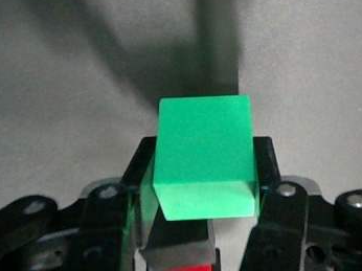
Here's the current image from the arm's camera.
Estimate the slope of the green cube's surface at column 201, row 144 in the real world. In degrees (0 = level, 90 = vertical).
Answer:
87°
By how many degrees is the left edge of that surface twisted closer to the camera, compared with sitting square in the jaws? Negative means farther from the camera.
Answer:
-2
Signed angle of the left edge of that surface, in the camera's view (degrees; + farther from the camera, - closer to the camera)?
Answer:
7
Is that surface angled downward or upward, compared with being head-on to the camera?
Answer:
Up
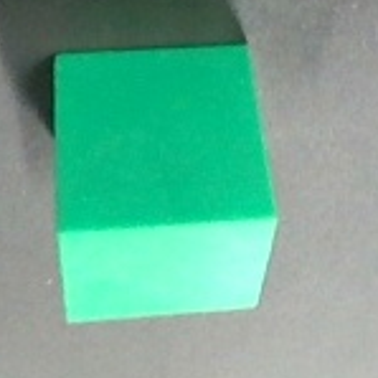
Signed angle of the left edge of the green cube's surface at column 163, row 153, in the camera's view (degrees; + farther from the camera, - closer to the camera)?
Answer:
-1
